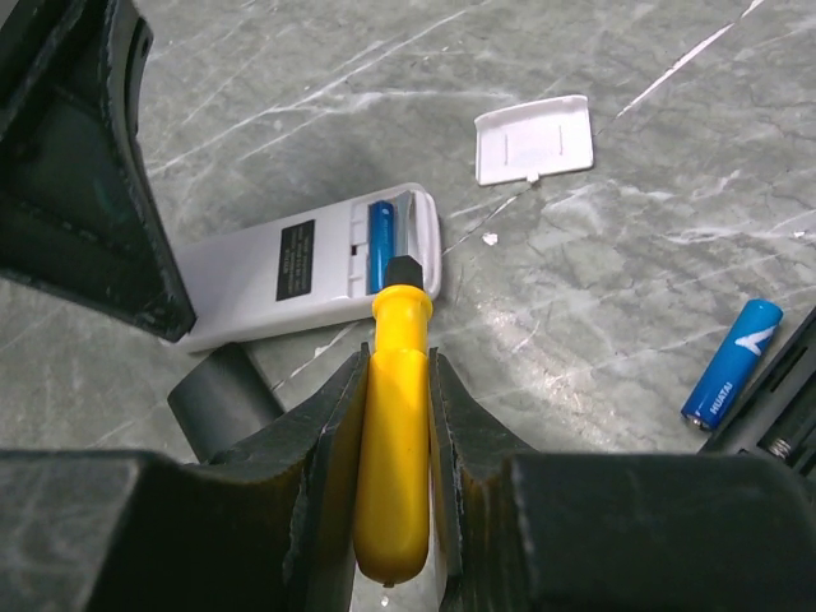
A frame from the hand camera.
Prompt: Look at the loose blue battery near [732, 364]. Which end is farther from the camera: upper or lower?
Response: Upper

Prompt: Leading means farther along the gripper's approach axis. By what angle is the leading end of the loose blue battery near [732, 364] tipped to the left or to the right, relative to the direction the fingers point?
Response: Right by 39°

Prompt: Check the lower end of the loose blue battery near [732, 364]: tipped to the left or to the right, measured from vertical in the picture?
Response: Left

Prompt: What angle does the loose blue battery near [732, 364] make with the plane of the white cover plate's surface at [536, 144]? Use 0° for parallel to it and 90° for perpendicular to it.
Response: 0°

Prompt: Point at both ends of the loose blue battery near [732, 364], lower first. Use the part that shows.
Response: [696, 424] and [770, 301]

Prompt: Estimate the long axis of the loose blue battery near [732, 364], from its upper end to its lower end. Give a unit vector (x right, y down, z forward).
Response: x=-0.59, y=0.79, z=-0.14

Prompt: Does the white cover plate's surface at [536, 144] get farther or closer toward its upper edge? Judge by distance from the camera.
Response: Farther

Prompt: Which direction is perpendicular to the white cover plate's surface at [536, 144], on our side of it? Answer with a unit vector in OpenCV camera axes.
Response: x=-0.36, y=-0.42, z=-0.83

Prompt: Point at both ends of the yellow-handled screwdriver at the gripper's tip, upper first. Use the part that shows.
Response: [401, 283] and [390, 584]

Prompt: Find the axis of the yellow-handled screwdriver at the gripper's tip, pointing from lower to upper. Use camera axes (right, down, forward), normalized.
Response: x=0.02, y=-0.81, z=0.58

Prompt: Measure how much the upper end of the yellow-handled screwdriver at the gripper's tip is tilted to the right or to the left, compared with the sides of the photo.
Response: Right by 2°

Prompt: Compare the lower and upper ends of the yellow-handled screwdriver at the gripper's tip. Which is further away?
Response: Upper

